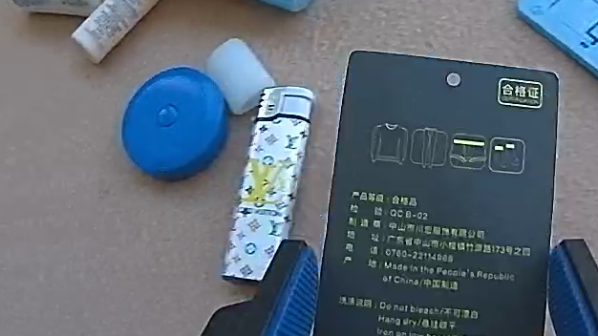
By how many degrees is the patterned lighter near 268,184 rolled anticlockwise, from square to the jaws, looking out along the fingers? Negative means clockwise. -10
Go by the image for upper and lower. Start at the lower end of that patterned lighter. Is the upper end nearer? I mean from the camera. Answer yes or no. No.
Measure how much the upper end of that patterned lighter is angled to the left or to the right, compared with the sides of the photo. Right by 14°.
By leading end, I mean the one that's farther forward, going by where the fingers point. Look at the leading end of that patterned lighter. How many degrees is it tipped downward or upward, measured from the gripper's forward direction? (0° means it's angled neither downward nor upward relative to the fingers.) Up by 47°.
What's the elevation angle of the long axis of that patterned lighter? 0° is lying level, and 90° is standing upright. 0°.
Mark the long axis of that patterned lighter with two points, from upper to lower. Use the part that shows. 293,84 and 245,283
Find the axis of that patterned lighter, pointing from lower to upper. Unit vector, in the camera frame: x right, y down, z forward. [0.22, -0.92, 0.33]
